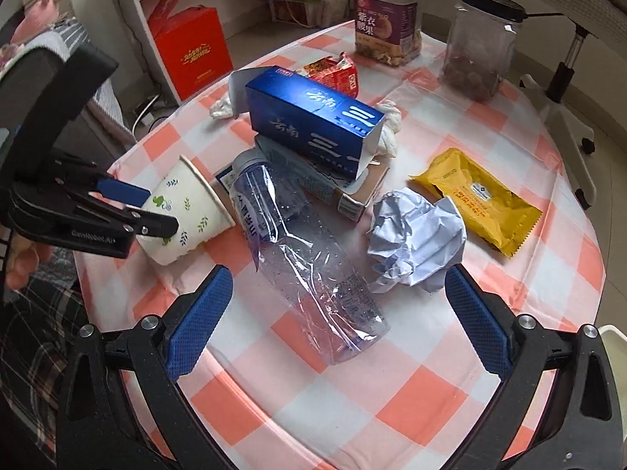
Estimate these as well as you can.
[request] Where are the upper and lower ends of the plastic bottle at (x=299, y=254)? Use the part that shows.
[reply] (x=239, y=155) and (x=367, y=347)
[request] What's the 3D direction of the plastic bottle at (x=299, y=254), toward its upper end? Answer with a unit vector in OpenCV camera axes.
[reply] x=-0.55, y=-0.79, z=0.29
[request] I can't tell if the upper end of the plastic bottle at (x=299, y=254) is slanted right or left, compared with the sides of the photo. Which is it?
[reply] Left
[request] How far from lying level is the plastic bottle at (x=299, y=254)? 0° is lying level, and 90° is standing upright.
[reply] 7 degrees
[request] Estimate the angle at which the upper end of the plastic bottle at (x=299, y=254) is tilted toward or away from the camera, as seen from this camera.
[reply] Away from the camera by 18 degrees
